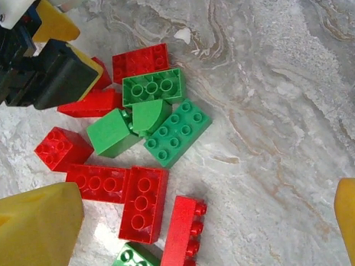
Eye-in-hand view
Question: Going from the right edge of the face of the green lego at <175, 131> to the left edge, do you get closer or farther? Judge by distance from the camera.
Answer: farther

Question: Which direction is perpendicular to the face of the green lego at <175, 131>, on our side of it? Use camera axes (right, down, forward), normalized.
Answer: (-0.26, -0.17, -0.95)

